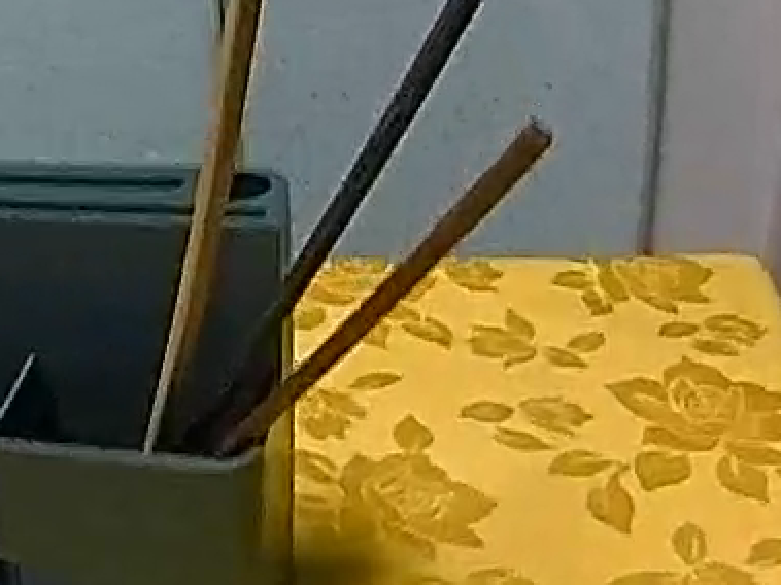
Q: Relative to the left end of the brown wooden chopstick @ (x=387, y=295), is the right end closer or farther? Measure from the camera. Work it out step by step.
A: Ends: right (x=547, y=128); left (x=220, y=455)
Axis, left to right (right, down, forward): [0.57, -0.55, -0.62]
Result: closer
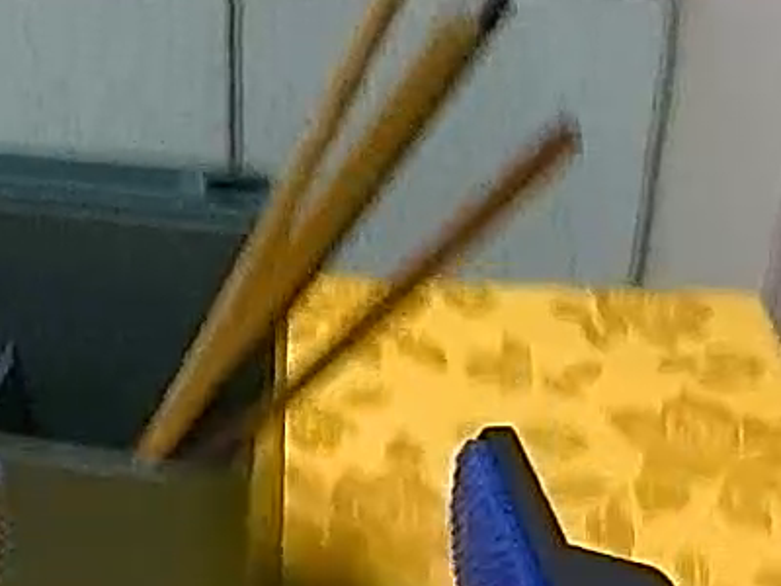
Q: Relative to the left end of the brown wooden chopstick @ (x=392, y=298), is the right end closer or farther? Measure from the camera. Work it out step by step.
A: Ends: right (x=576, y=126); left (x=203, y=466)
Axis, left to right (right, down, forward): [0.59, -0.54, -0.61]
Result: closer
